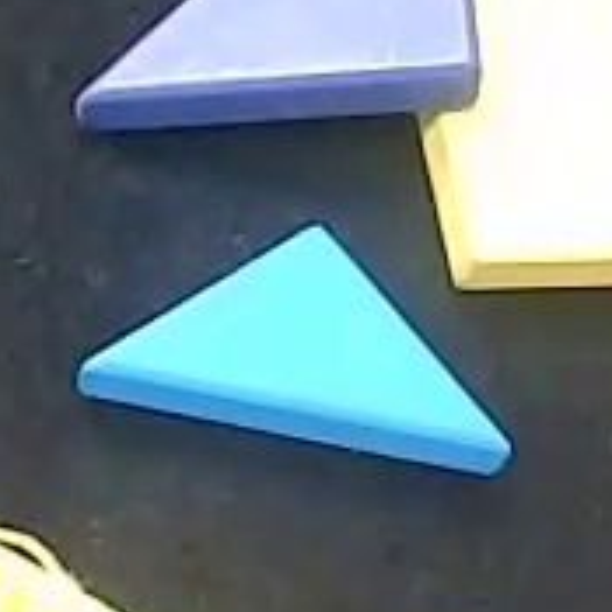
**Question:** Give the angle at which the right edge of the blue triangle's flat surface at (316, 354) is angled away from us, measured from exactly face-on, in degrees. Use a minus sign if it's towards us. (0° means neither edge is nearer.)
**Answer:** 13

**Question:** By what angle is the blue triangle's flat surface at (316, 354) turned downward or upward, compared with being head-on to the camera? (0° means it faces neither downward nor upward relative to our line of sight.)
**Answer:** up by 23 degrees

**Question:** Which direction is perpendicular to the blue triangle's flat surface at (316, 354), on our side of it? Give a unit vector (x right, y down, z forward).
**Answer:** x=0.20, y=-0.41, z=-0.89

